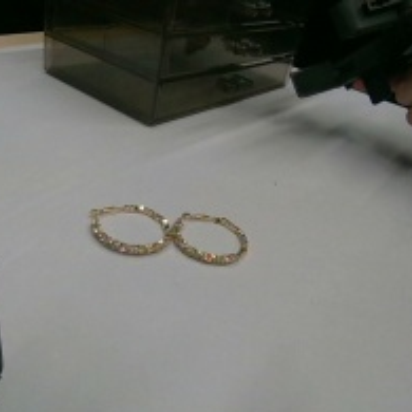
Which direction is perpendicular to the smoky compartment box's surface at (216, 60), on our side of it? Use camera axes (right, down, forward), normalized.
x=0.78, y=0.47, z=-0.42
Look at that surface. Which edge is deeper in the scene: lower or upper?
the lower edge
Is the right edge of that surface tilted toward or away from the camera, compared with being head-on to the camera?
away from the camera
